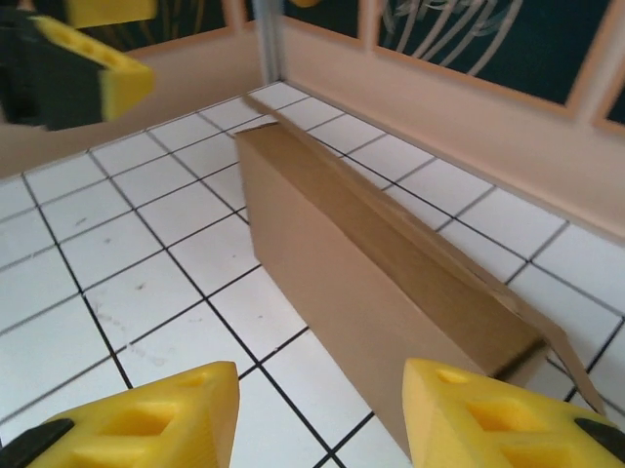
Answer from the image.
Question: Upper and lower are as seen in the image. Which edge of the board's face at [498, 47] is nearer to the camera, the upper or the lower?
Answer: The upper edge

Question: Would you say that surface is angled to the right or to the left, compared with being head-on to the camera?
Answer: To the left

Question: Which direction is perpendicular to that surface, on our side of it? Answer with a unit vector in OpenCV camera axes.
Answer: [-0.77, 0.44, -0.47]

